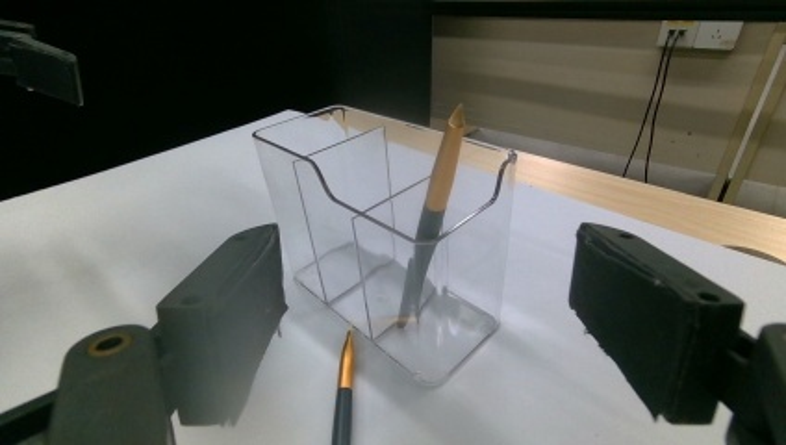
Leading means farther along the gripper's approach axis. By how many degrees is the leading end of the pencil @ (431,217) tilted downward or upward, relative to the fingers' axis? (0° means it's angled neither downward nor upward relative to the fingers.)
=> down by 60°
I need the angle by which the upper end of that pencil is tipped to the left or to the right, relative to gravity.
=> right by 11°
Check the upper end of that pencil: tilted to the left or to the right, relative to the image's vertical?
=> right
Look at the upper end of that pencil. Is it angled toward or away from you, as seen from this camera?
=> toward
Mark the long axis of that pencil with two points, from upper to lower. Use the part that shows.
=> (462,105) and (401,327)
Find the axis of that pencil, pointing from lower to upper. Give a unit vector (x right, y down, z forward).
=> [0.11, -0.67, -0.73]
